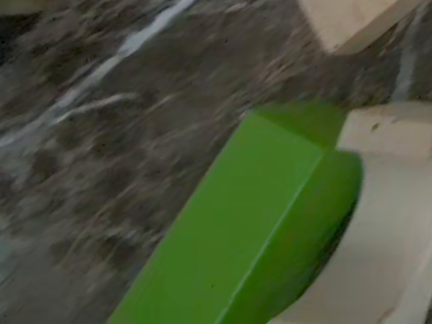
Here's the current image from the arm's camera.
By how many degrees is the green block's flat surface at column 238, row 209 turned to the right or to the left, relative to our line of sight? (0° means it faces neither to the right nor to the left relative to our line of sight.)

left by 39°

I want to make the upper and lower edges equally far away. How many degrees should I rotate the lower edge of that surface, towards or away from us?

turn it towards us by 4°

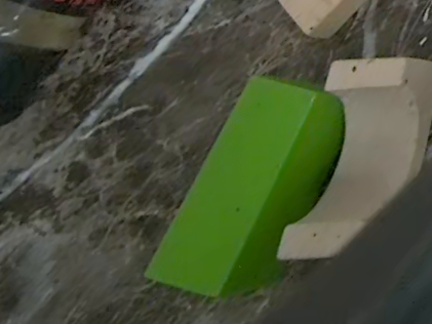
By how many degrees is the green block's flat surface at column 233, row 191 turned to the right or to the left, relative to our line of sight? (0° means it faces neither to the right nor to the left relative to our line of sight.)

left by 37°

